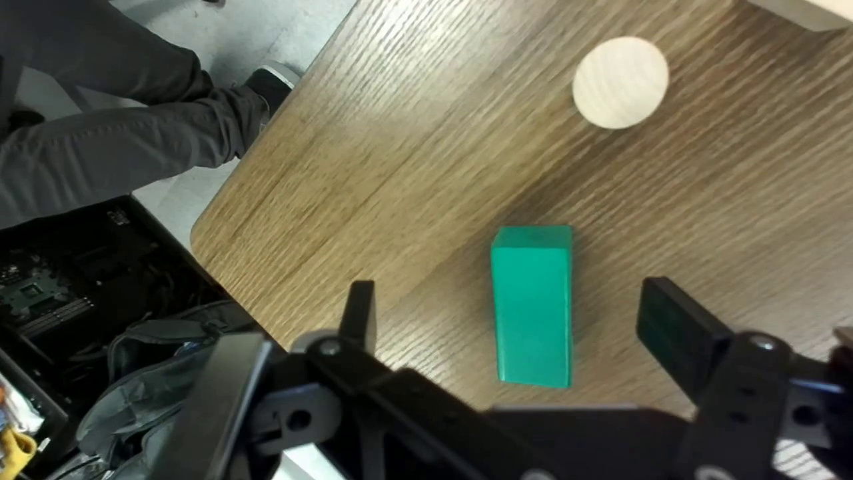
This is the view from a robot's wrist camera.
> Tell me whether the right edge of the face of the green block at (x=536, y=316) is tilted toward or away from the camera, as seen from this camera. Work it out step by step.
Normal (right, down, forward): (-0.33, 0.31, -0.89)
Result: Toward the camera
